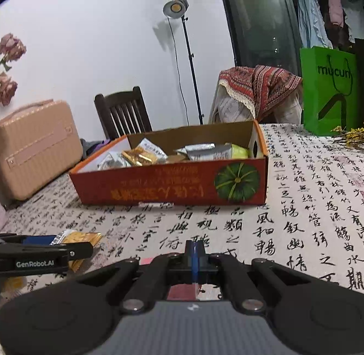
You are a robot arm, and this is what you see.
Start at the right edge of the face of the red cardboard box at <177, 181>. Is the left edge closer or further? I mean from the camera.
further

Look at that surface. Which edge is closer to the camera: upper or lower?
upper

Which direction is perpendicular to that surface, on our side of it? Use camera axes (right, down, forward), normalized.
x=-0.25, y=0.51, z=-0.82

